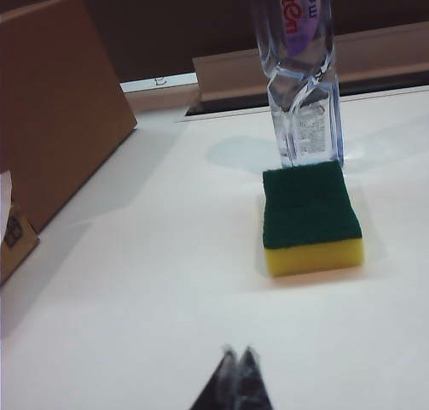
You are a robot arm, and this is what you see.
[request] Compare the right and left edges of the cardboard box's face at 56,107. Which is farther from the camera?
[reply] Right.
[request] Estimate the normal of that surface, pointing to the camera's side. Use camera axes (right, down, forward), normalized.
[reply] (0.93, -0.05, -0.37)
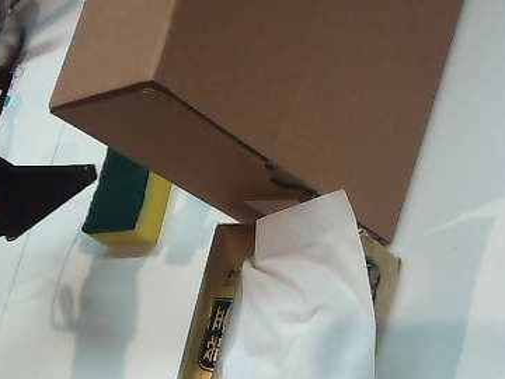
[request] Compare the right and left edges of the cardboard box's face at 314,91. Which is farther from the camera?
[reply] Right.
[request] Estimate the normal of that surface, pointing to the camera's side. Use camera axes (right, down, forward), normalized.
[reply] (0.70, -0.01, -0.72)
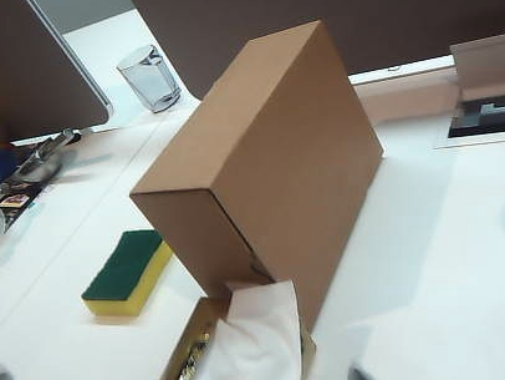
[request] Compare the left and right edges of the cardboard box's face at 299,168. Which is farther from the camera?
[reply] Right.
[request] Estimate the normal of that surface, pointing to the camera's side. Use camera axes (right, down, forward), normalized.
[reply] (0.78, -0.05, -0.62)
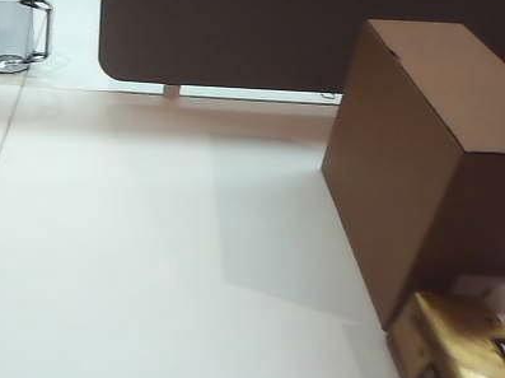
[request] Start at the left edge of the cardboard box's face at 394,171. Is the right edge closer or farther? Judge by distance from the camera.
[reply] Closer.
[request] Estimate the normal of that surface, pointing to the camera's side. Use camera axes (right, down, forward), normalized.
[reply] (-0.98, -0.06, -0.19)
